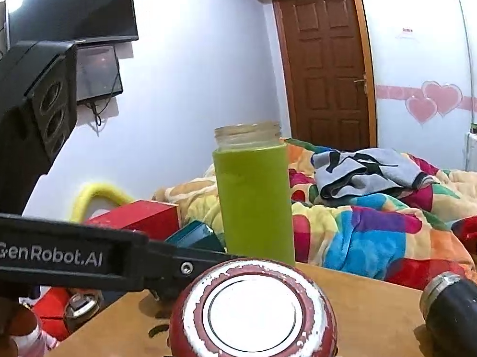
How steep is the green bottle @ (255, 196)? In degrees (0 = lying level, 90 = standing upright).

88°

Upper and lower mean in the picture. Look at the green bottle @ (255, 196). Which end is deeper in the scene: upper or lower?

lower

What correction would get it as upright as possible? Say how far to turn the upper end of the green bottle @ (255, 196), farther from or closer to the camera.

turn it 1° closer to the camera

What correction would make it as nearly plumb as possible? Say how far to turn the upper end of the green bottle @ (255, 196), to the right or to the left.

turn it 2° right

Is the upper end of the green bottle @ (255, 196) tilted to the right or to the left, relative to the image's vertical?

left

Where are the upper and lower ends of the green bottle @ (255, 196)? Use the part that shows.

(243, 123) and (266, 269)

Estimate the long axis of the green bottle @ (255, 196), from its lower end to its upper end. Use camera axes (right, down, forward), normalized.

(-0.17, -0.97, -0.18)

